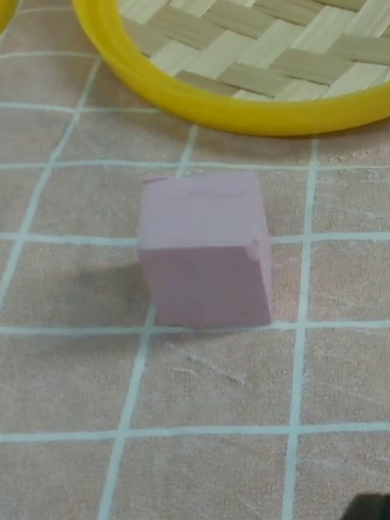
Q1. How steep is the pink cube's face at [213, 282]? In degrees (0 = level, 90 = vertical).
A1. 88 degrees

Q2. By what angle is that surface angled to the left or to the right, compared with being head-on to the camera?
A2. to the left by 6 degrees

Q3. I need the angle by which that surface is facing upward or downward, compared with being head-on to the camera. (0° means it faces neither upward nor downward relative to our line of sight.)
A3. downward by 44 degrees

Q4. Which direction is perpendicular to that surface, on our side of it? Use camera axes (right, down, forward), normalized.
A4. (-0.10, 0.67, -0.73)

